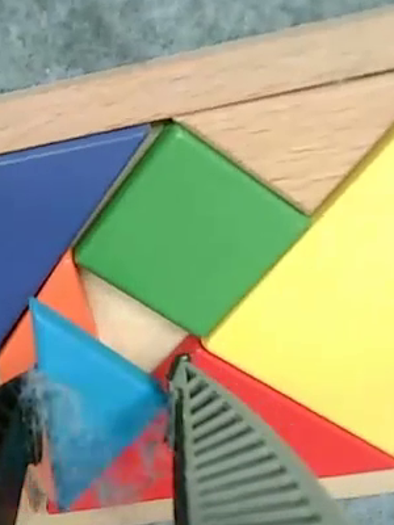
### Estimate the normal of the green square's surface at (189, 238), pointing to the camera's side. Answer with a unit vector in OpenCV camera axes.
x=0.16, y=0.44, z=-0.88

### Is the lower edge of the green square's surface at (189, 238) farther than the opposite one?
Yep.

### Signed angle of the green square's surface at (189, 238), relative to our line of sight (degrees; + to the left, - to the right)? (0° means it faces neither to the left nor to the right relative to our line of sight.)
-9

